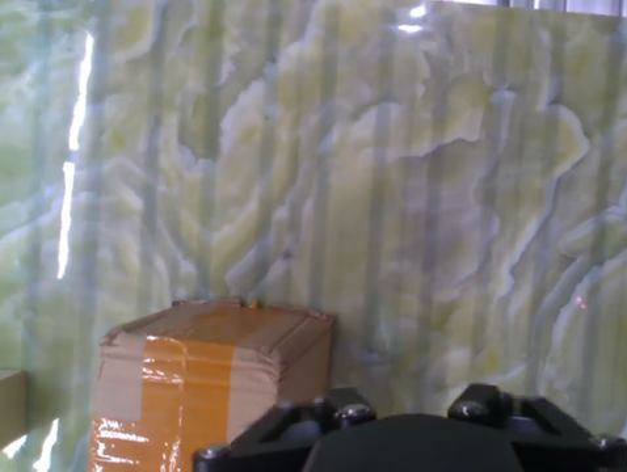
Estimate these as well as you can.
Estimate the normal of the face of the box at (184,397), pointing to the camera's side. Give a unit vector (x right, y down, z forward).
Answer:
[-0.19, 0.05, -0.98]
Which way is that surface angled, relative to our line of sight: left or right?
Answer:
left
